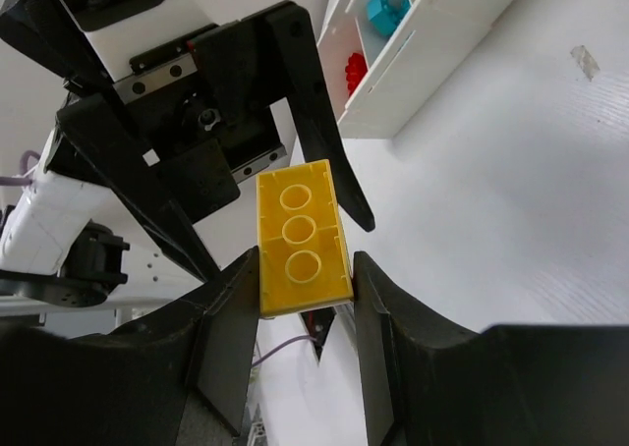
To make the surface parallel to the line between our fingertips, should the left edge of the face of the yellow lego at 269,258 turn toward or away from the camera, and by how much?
Turn it toward the camera by 10 deg.
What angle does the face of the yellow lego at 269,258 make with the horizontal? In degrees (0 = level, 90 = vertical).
59 deg.
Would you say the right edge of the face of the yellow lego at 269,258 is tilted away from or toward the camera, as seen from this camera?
Toward.
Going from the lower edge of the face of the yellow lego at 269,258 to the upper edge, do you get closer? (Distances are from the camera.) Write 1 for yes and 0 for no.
0
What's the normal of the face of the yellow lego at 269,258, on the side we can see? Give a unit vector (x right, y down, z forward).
x=-0.19, y=-0.57, z=-0.80
